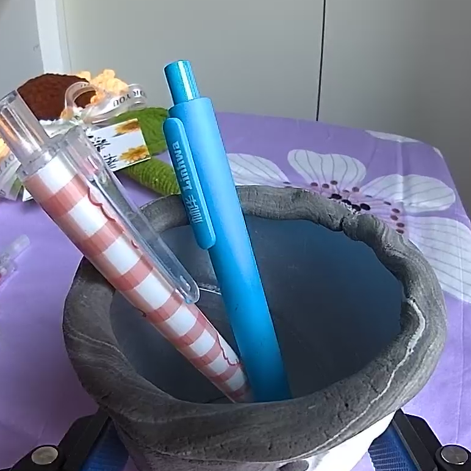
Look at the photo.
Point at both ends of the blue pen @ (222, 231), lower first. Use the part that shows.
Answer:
(274, 401) and (173, 62)
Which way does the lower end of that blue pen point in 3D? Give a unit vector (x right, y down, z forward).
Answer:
x=0.28, y=0.94, z=0.19
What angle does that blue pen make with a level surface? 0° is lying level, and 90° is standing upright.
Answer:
62°
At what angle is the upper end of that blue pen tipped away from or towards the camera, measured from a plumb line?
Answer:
24° away
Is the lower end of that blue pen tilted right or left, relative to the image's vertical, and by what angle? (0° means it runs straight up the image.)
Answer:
17° right
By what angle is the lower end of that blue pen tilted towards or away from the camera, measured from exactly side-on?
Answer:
13° away
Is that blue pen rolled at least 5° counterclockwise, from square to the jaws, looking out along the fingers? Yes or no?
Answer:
yes
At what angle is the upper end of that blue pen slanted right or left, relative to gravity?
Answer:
15° left
